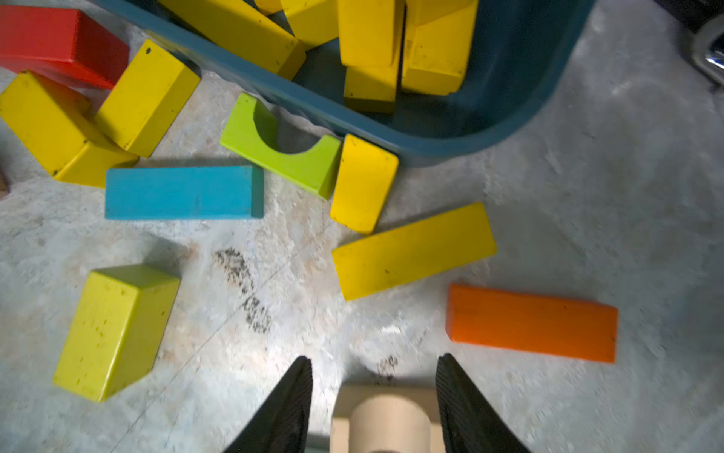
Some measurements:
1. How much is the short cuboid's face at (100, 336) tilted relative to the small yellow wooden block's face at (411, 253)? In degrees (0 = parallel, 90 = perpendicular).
2 deg.
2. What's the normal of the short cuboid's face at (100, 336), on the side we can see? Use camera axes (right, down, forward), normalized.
[-0.01, -0.03, -1.00]
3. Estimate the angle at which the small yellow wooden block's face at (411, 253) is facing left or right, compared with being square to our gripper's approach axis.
1 deg left.
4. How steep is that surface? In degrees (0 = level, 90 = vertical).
0 deg.
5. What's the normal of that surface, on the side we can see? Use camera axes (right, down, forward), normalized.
[-0.04, -0.05, -1.00]
